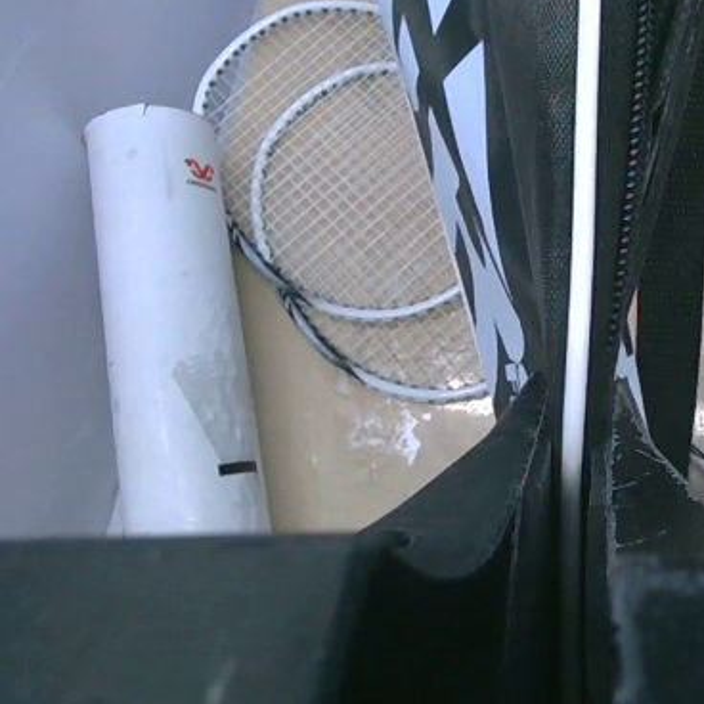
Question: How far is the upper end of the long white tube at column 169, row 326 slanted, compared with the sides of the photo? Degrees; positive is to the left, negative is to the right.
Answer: 6

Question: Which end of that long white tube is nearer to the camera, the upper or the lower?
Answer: the lower end

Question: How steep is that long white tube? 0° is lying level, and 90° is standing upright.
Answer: 4°

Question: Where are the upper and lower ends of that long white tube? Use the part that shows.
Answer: column 147, row 104 and column 193, row 550

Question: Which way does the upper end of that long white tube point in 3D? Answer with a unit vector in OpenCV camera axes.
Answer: (-0.17, -0.96, 0.20)

